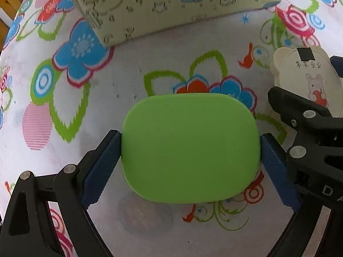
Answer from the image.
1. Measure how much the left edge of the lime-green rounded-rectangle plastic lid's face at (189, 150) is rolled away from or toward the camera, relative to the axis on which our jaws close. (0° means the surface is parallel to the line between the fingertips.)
Away by 1°.
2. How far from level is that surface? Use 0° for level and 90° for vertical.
2°.
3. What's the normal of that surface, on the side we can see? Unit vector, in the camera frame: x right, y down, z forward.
x=-0.11, y=-0.10, z=-0.99
